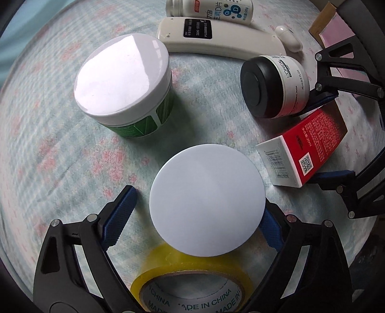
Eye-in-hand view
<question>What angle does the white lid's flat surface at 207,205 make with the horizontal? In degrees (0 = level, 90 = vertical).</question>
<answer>2°.</answer>
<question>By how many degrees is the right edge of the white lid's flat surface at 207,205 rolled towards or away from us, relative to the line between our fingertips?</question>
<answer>1° away from us.</answer>
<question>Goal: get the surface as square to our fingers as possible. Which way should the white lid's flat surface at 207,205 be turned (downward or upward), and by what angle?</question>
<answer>Turn it 24° downward.</answer>
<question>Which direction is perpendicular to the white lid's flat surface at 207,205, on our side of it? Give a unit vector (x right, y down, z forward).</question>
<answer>(0.03, -0.09, -1.00)</answer>
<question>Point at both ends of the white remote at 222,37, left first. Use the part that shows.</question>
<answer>157,36 and 286,52</answer>
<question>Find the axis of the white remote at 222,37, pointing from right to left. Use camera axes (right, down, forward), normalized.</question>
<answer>(-1.00, 0.02, -0.05)</answer>
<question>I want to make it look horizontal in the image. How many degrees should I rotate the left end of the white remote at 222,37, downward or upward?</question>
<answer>Turn it 7° downward.</answer>
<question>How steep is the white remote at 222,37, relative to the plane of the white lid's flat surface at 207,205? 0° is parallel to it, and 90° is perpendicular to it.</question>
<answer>1°.</answer>
